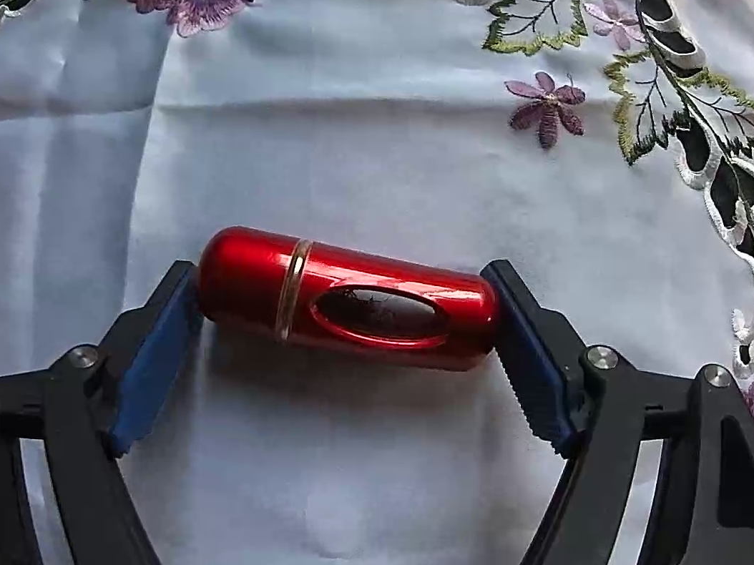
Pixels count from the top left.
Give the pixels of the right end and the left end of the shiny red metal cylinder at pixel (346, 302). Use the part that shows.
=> (495, 332) and (199, 260)
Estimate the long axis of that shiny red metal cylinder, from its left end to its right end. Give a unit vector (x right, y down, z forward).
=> x=0.97, y=0.23, z=0.08
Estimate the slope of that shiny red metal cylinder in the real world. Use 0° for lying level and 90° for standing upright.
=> 4 deg
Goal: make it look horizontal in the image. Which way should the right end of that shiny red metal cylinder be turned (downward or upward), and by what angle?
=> turn it up by 14 deg
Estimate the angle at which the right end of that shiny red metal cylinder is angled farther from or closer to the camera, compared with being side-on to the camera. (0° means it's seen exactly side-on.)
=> farther by 2 deg
